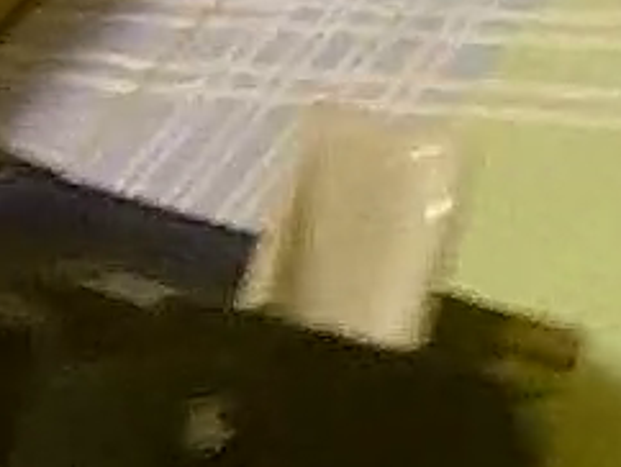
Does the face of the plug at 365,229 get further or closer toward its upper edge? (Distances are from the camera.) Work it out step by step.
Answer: Normal (right, down, forward): x=-0.29, y=-0.47, z=-0.83
Result: further
